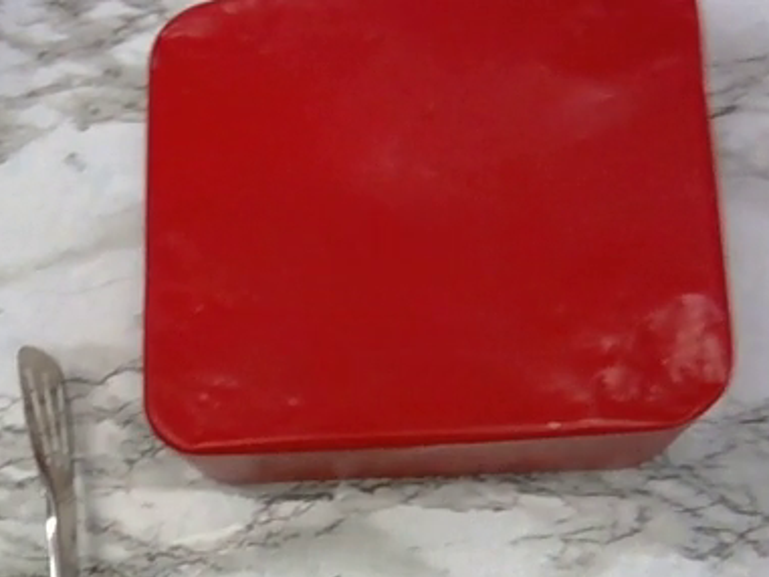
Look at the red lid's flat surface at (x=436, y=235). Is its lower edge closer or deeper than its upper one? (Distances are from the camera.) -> closer
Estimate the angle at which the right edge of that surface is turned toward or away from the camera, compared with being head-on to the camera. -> toward by 1 degree
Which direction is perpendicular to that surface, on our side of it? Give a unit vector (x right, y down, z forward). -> x=-0.07, y=-0.36, z=-0.93
